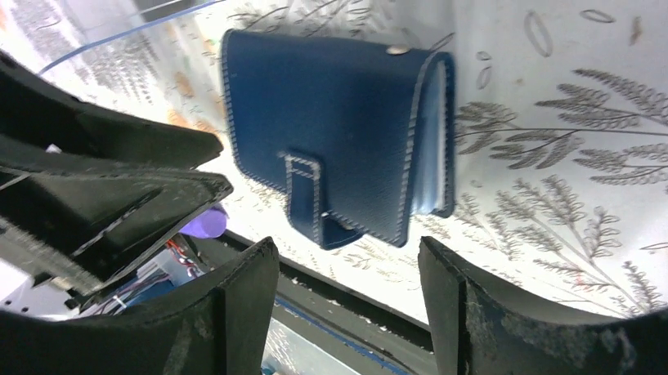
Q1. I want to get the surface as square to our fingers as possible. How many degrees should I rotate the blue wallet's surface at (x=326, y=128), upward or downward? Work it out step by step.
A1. Normal (right, down, forward): [-0.62, 0.39, -0.68]
Fingers: [0.03, -0.74, 0.67]
Result: turn it down by 20 degrees

